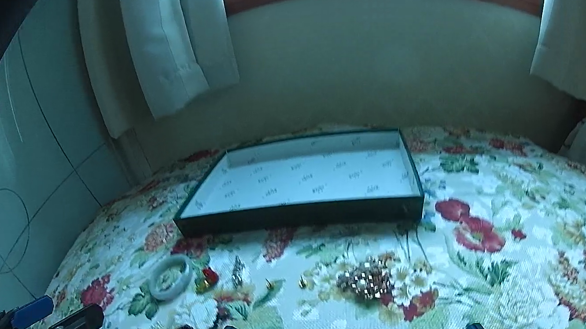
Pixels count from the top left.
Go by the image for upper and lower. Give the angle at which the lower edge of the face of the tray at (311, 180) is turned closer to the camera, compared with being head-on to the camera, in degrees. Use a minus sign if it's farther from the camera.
59
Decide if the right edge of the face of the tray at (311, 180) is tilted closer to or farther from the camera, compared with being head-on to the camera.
Closer to the camera.
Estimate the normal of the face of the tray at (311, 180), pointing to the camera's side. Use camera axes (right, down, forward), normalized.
x=-0.22, y=-0.87, z=-0.44
